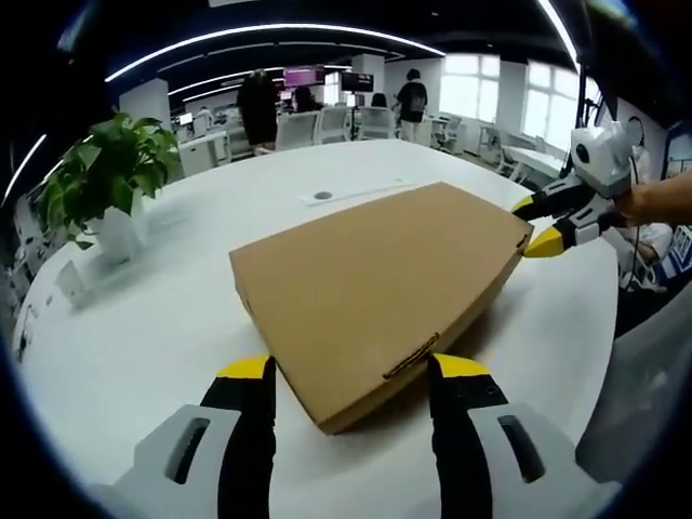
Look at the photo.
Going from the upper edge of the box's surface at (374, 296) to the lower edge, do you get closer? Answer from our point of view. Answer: Yes.
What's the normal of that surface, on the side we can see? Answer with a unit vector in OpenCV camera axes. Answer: [-0.02, -0.75, -0.66]
